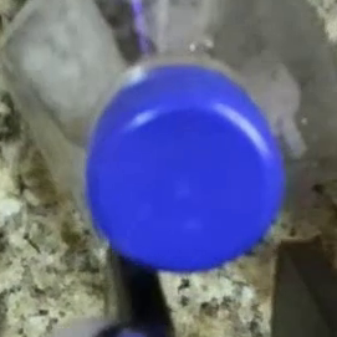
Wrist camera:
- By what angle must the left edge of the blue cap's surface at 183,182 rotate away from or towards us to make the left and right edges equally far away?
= Turn it away from us by 3 degrees
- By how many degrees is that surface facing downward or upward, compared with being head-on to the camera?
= Down by 18 degrees
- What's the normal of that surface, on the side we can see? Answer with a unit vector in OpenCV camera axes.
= (0.04, 0.29, -0.96)
